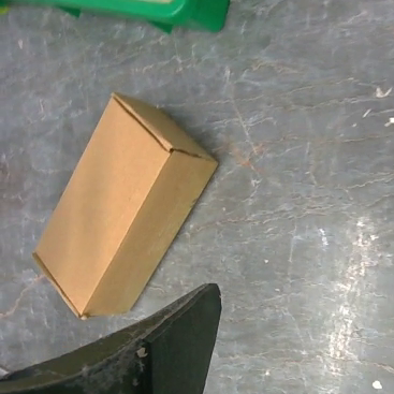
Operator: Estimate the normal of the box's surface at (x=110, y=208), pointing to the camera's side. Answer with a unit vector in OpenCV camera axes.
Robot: x=-0.69, y=-0.11, z=-0.72
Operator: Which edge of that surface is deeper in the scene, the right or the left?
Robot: Left
